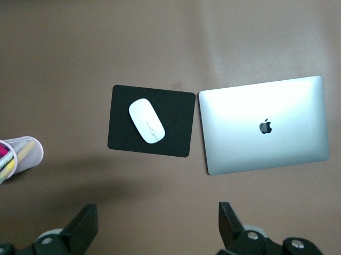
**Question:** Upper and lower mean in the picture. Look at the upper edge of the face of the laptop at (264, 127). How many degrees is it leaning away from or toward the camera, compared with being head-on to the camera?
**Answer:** 3° toward the camera

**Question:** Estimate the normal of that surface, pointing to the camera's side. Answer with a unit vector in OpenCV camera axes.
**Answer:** [-0.02, 0.05, -1.00]

